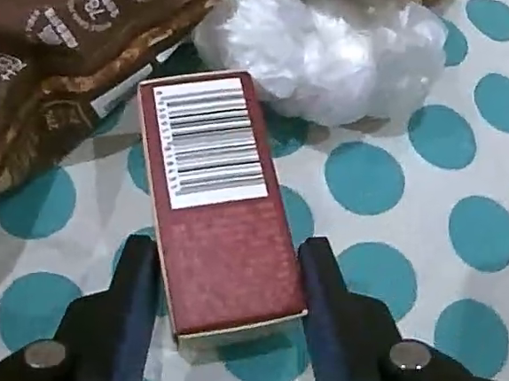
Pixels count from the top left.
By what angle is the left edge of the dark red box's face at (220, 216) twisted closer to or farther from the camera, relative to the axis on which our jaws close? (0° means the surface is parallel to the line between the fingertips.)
Closer by 5°.
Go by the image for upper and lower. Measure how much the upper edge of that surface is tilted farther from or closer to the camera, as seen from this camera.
Farther by 21°.
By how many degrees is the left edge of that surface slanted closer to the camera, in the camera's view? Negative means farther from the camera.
5
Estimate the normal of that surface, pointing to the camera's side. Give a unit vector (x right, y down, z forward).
x=0.14, y=-0.40, z=-0.90
